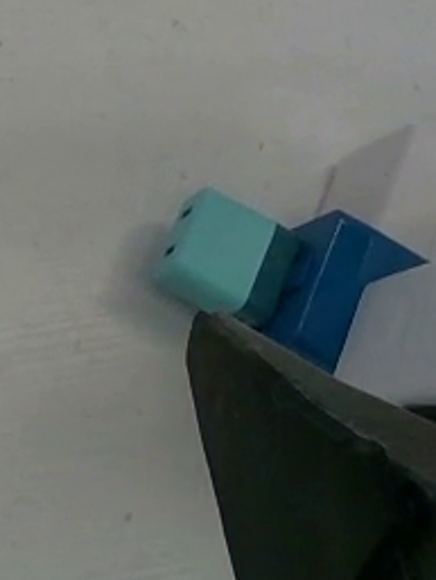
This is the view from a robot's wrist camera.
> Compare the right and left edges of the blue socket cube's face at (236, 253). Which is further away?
right
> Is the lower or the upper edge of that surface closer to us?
lower
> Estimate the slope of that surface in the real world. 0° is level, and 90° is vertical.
5°
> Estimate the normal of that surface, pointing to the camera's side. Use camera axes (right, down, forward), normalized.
(0.40, -0.20, -0.89)
